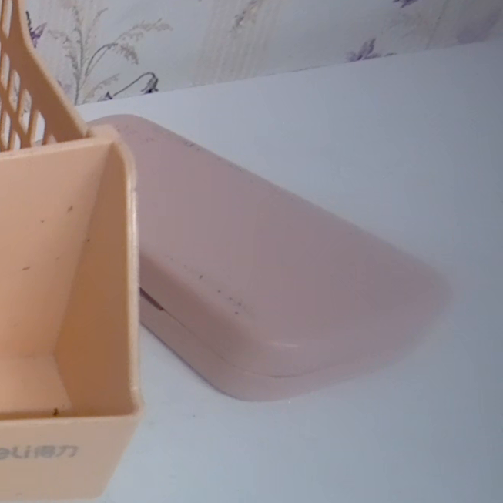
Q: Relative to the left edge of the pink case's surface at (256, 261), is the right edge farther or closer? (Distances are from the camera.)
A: farther
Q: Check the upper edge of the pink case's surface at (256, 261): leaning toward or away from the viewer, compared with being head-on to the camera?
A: away
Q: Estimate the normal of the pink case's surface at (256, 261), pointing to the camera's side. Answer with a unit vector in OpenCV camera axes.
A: x=0.32, y=-0.78, z=-0.54
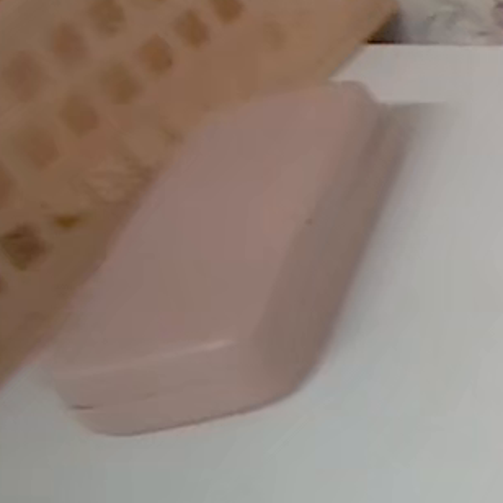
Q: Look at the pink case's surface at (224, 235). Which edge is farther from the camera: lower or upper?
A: upper
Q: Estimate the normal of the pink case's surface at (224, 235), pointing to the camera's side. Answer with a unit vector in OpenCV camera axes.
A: x=-0.46, y=-0.75, z=-0.47
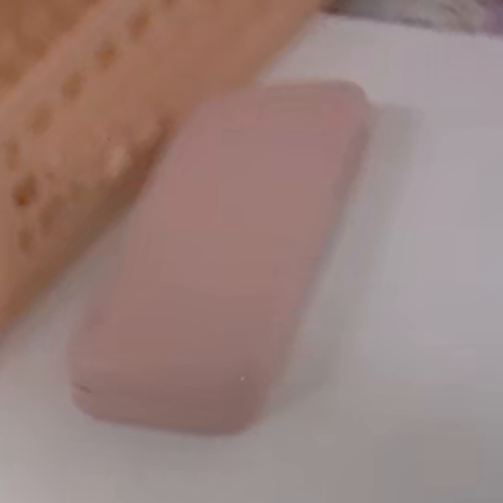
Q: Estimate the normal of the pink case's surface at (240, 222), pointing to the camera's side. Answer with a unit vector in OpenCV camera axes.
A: x=-0.02, y=-0.77, z=-0.64
